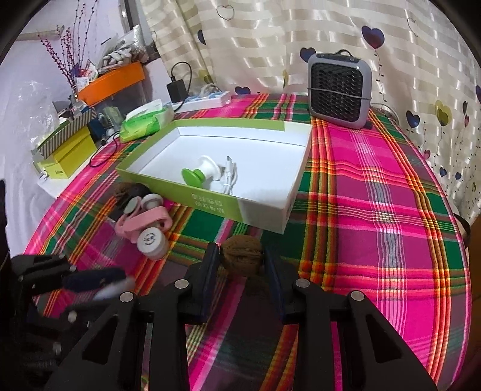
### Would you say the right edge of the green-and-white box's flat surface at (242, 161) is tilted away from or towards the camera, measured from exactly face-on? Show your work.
Normal (right, down, forward): (-0.16, -0.68, -0.71)
Result: towards the camera

